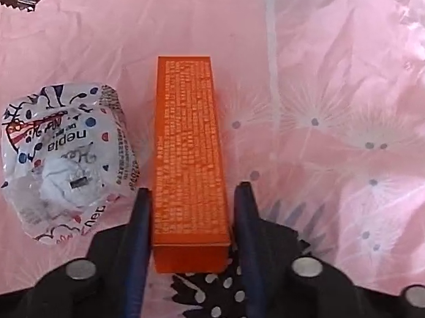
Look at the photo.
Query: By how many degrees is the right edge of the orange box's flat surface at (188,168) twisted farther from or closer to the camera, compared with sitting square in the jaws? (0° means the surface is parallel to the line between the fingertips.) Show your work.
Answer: Normal (right, down, forward): [0.04, -0.65, -0.76]
Line between the fingertips: [1.00, 0.00, 0.06]
Result: 0 deg
